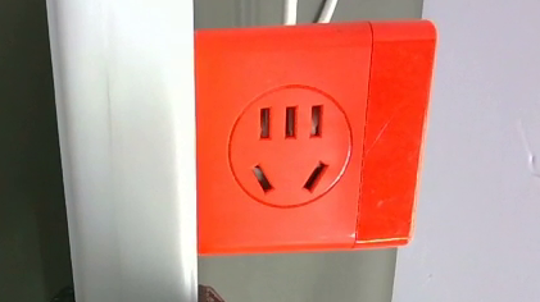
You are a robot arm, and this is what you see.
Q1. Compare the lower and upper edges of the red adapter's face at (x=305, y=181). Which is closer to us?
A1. Upper

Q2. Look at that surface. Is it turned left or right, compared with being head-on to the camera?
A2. Right

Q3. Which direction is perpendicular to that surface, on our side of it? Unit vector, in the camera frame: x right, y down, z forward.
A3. x=0.22, y=0.13, z=-0.97

